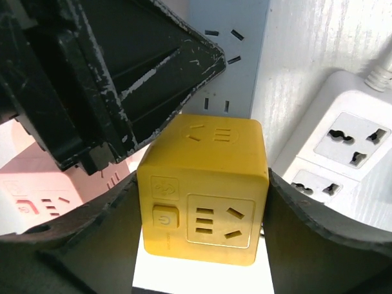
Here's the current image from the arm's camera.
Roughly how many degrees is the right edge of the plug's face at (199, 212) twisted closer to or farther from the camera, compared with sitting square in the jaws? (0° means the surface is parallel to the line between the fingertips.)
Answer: 6 deg closer
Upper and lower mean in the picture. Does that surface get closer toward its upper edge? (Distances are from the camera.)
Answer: Yes
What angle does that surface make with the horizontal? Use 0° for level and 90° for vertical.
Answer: 11 deg
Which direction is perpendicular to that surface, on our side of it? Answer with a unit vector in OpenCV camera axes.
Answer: (-0.13, 0.42, -0.90)
